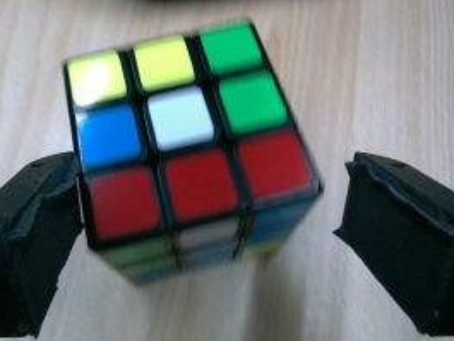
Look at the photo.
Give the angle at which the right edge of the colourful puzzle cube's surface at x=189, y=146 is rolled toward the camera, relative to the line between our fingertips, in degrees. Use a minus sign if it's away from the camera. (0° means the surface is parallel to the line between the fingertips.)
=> 2
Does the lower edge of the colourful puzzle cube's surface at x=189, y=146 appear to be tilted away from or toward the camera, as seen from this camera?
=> toward
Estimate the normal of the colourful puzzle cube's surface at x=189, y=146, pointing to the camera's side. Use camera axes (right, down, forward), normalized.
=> x=0.07, y=-0.39, z=-0.92
